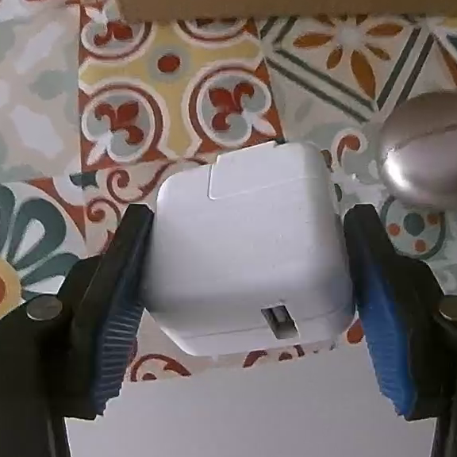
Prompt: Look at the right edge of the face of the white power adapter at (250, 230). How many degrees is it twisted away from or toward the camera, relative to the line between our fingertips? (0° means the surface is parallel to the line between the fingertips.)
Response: 13° toward the camera.

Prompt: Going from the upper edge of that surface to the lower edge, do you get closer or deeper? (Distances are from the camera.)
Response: Closer.

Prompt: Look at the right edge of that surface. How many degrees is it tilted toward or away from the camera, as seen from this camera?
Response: 13° toward the camera.

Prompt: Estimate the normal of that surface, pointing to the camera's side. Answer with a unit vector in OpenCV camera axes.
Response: (-0.24, -0.33, -0.91)

